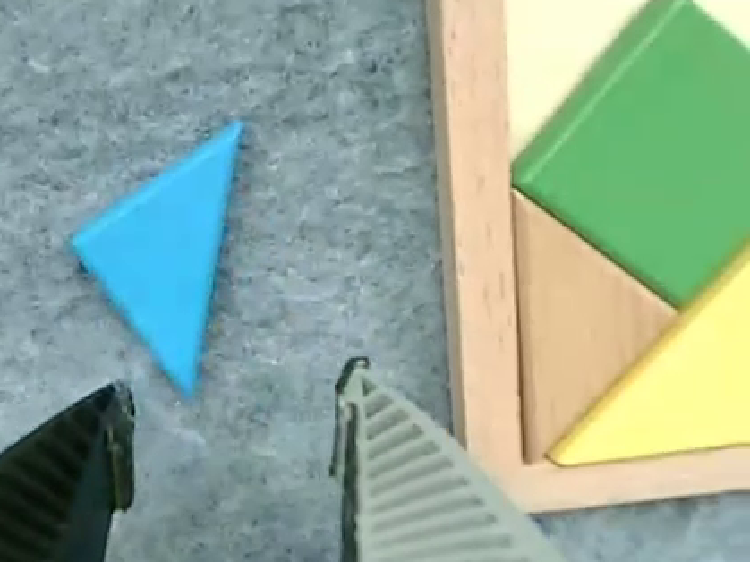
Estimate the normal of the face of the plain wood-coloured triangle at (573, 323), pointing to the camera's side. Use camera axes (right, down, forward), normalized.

x=0.16, y=0.27, z=-0.95

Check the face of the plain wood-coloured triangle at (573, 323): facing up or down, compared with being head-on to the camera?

down

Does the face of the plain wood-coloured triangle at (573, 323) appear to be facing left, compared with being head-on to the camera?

no

